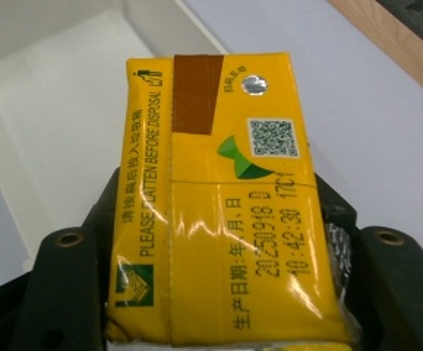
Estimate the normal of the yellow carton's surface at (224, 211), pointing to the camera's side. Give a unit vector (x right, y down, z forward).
(0.01, -0.42, -0.91)

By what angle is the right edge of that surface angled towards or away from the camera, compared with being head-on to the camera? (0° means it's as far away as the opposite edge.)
3° away from the camera

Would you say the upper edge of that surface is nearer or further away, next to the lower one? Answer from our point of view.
further away

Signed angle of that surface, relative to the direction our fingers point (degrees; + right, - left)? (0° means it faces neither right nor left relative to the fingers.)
-4

